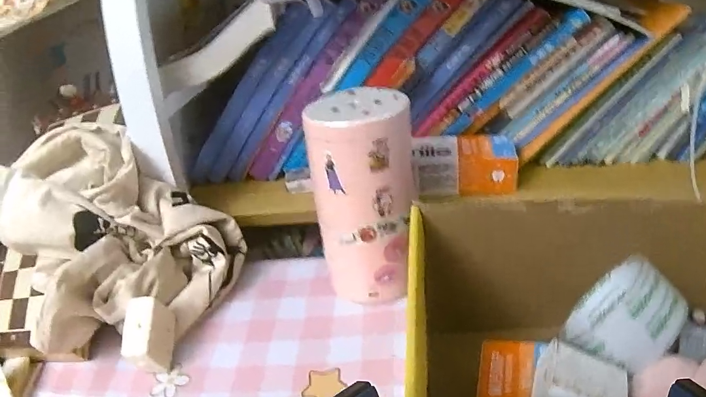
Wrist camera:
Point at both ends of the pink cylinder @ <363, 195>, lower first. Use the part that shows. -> <371, 303> and <359, 88>
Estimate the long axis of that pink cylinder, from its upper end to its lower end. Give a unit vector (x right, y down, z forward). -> (0.07, 0.89, 0.44)
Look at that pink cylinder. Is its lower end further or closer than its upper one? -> further
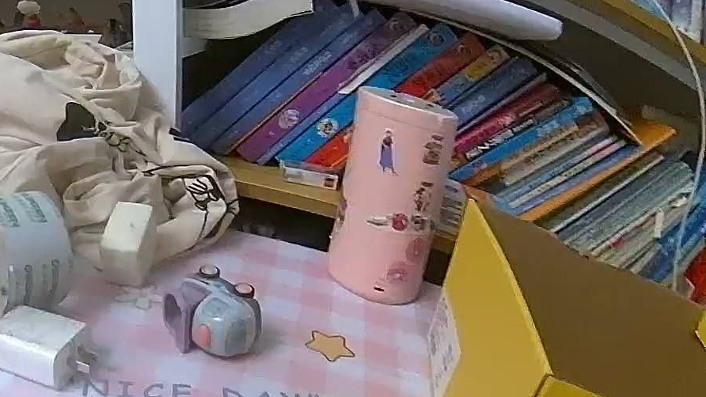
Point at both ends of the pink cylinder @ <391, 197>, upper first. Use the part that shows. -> <407, 95> and <369, 298>
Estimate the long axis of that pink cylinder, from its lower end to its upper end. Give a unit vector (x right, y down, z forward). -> (0.20, -0.94, -0.28)
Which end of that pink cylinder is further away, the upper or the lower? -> lower
